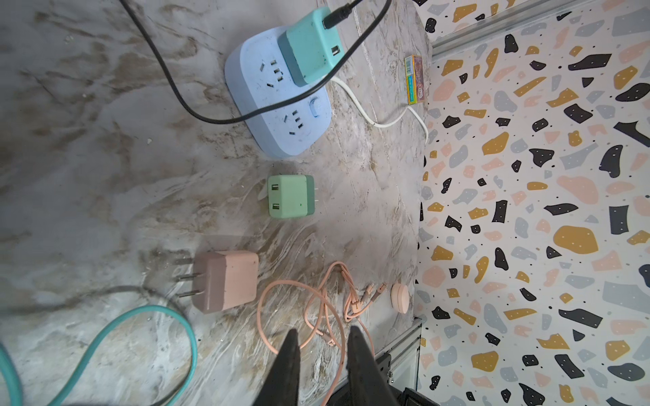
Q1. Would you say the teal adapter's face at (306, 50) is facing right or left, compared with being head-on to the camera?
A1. left

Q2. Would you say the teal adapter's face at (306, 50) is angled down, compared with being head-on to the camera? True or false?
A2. true

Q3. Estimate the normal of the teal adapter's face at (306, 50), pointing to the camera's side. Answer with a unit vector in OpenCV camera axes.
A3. x=-0.51, y=0.60, z=-0.62

